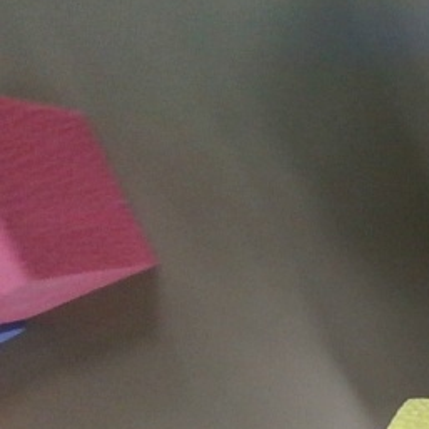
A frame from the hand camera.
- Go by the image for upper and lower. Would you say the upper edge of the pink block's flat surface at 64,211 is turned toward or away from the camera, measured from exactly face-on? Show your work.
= Normal (right, down, forward): x=0.79, y=-0.38, z=-0.47
Result: away
